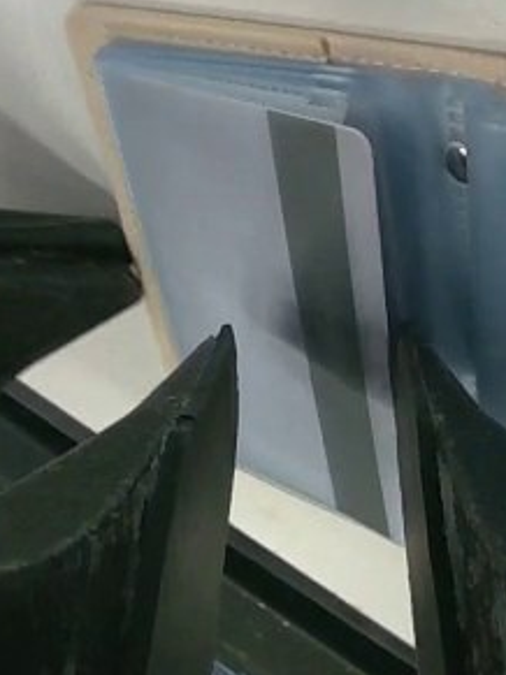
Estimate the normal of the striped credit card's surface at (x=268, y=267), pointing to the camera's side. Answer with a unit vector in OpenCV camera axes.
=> (-0.63, 0.56, -0.54)
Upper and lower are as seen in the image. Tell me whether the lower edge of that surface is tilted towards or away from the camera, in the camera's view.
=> Away from the camera
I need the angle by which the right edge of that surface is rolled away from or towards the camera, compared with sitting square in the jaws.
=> 35 deg towards the camera
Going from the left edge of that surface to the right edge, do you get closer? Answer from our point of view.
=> Yep
